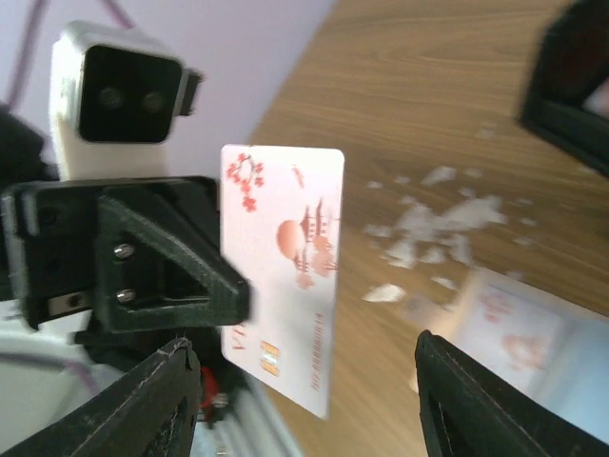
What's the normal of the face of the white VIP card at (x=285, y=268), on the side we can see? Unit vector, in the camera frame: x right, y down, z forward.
(-0.64, 0.16, -0.75)
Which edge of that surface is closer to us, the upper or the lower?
the upper edge
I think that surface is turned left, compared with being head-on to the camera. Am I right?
yes
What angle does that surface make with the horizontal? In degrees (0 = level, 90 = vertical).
34°
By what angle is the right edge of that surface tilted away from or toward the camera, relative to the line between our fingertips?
39° toward the camera
